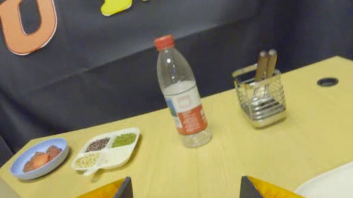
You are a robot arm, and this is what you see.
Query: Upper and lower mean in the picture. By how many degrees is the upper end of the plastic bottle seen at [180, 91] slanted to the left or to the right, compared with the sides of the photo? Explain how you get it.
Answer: Ends: upper [163, 36]; lower [198, 146]
Result: To the left by 18 degrees
